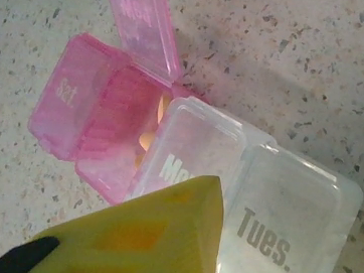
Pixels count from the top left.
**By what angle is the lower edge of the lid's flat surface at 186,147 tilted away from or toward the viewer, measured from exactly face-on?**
5 deg toward.

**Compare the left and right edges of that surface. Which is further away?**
Left.

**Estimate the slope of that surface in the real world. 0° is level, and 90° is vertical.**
1 deg.

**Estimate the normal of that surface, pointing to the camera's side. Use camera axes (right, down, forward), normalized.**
(-0.63, -0.09, -0.77)

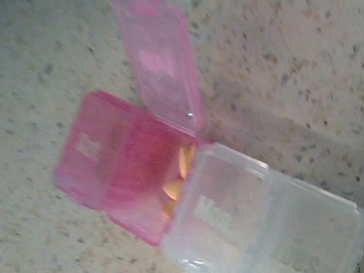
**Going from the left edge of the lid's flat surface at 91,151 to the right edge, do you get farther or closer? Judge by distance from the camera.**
Closer.

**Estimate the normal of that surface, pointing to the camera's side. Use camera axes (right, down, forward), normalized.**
(-0.63, -0.18, -0.76)

